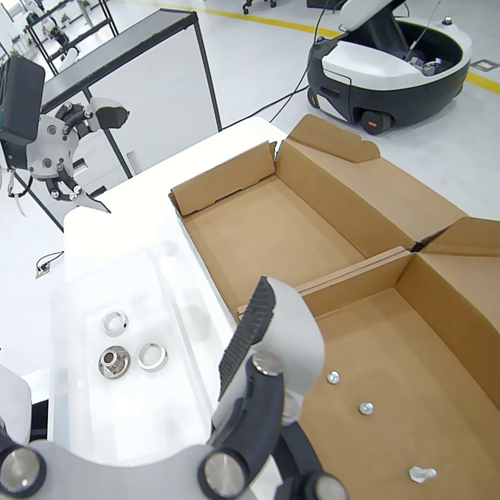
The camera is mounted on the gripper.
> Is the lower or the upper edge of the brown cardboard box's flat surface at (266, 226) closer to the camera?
the lower edge
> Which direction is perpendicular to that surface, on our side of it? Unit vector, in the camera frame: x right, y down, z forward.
x=-0.10, y=-0.64, z=-0.76
